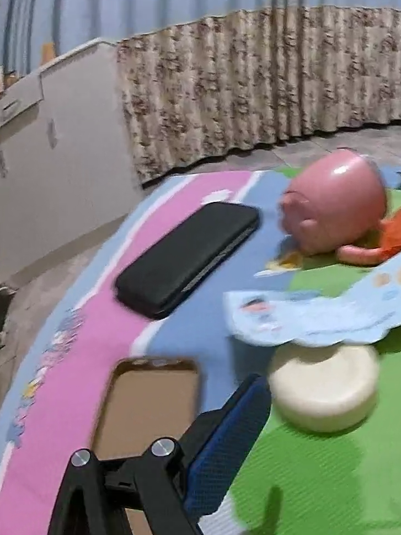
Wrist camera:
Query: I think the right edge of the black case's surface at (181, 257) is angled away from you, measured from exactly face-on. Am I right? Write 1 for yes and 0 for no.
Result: 0
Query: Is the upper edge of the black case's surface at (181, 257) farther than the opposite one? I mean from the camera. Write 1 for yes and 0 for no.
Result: 1
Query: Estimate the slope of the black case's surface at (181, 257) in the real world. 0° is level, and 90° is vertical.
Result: 3°
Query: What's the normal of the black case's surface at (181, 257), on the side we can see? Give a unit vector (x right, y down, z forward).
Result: [-0.26, -0.79, -0.56]
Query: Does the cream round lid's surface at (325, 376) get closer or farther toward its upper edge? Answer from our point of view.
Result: farther
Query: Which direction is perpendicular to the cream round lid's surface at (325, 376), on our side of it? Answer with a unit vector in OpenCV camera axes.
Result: [-0.23, -0.78, -0.58]
